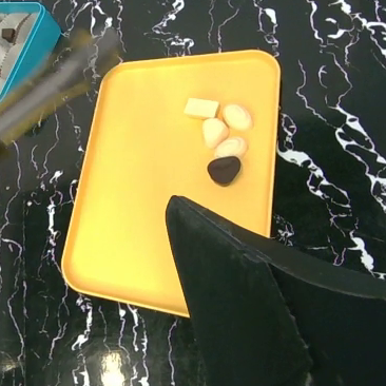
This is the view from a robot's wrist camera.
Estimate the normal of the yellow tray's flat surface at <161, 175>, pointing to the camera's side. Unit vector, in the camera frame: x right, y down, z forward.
x=-0.22, y=-0.31, z=-0.93
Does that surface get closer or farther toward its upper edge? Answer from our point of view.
Farther.
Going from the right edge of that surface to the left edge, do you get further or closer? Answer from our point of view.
Further.
